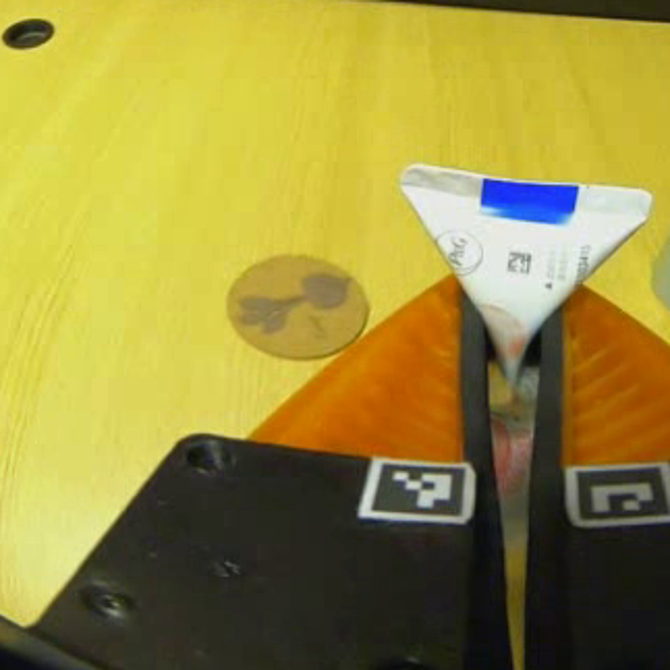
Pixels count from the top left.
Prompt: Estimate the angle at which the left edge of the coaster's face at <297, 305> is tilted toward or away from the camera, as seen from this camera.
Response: 5° away

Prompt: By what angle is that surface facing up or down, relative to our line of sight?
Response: 28° up

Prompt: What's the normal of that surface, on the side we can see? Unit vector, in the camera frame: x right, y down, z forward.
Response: (-0.04, -0.43, -0.90)

